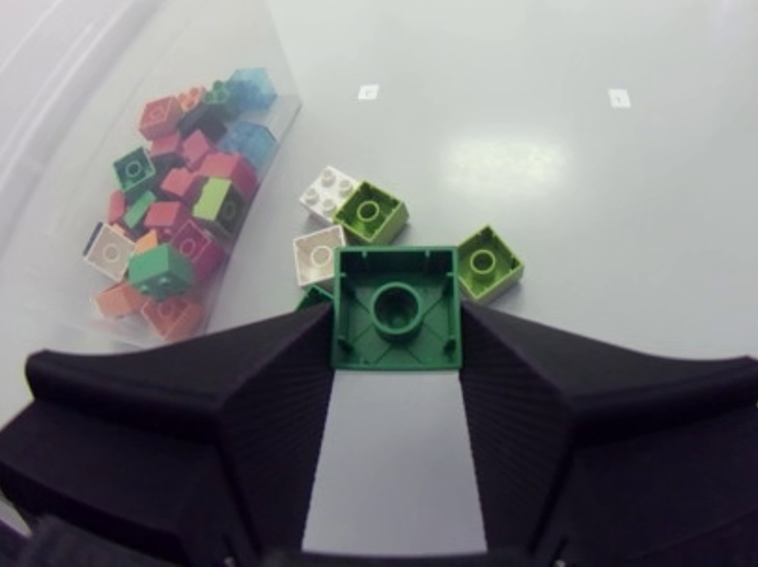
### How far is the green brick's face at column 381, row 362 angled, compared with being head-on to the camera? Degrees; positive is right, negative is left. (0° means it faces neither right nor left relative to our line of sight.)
-2

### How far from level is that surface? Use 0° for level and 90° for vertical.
13°

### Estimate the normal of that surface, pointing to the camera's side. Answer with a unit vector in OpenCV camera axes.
x=-0.03, y=-0.28, z=-0.96

